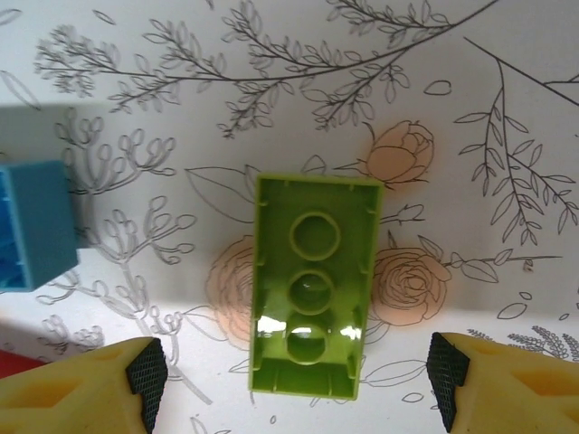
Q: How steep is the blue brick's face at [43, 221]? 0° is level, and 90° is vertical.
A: 88 degrees.
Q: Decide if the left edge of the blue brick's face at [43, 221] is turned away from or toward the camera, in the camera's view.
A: Toward the camera.
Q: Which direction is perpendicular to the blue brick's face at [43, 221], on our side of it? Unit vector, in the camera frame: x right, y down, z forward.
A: x=1.00, y=-0.03, z=-0.03
